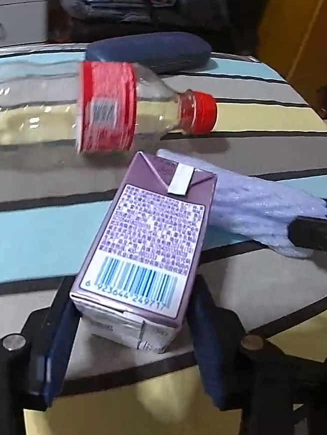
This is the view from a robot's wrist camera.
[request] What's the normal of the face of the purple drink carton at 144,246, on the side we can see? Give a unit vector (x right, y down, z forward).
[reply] (0.19, -0.56, -0.80)
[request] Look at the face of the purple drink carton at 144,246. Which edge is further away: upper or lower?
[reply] upper
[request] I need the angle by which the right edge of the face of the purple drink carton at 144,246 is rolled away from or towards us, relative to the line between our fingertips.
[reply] away by 5°
